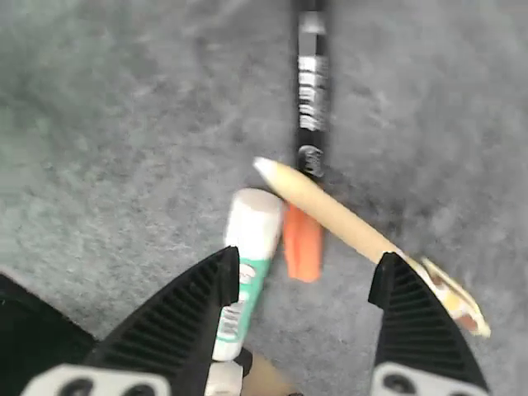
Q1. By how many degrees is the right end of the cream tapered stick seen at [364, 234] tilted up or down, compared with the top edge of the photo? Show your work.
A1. Ends: right [498, 323]; left [254, 161]
Result: 34° down

